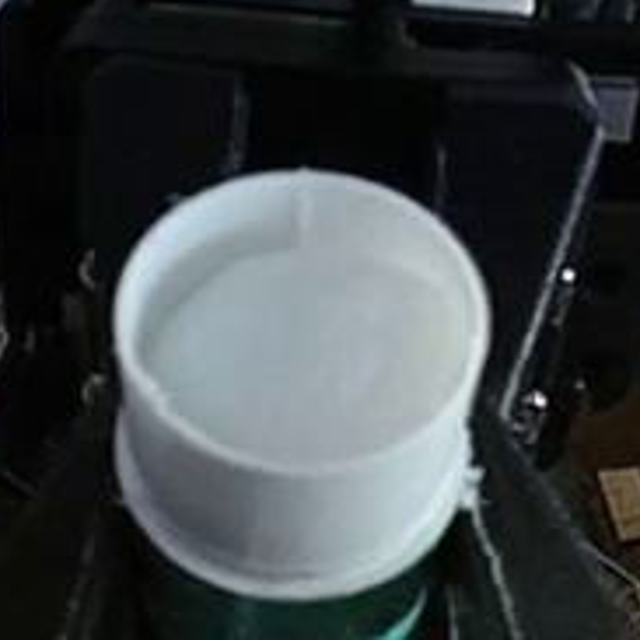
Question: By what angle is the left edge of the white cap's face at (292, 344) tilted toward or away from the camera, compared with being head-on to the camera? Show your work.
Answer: Normal (right, down, forward): (0.05, -0.31, -0.95)
Result: Toward by 2°.

